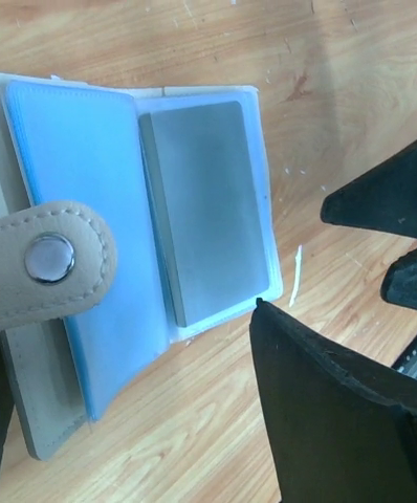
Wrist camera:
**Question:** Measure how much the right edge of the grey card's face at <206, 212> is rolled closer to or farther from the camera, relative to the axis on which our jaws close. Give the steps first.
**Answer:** Normal (right, down, forward): x=0.68, y=0.04, z=-0.73
Line between the fingertips: x=0.99, y=0.01, z=0.15
Result: 34 degrees farther.

